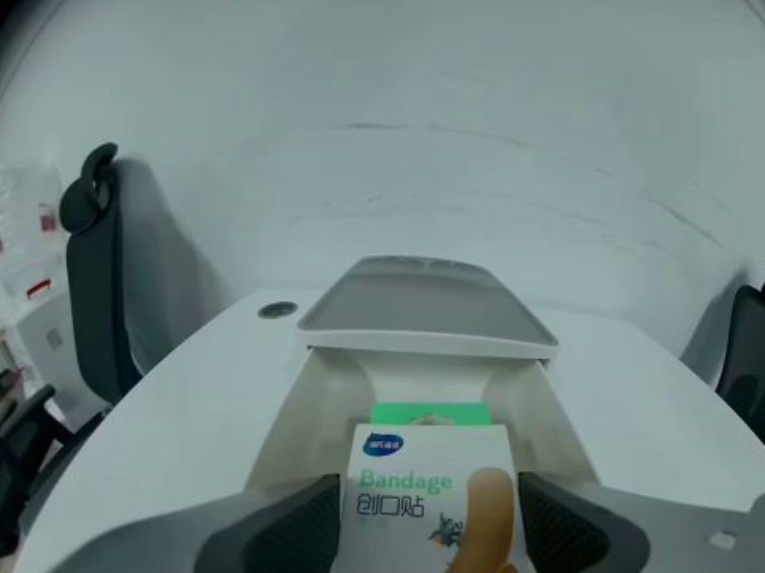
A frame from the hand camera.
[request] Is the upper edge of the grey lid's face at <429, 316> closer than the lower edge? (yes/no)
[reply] no
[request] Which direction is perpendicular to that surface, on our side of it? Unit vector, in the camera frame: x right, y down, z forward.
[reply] [0.00, -0.95, -0.31]
